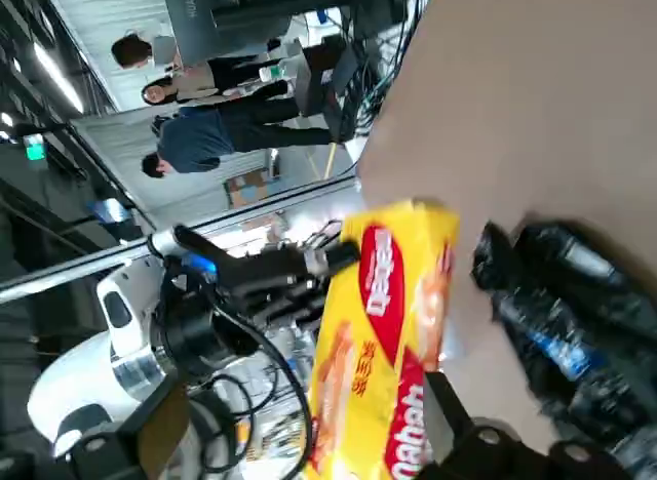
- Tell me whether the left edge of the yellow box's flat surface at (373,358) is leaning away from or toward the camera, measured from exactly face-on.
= away from the camera
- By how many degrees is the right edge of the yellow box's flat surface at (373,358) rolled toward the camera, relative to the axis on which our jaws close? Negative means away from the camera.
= 52
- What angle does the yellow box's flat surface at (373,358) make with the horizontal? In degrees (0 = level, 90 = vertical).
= 38 degrees
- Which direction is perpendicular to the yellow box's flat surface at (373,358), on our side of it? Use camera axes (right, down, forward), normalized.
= x=-0.80, y=-0.24, z=-0.55
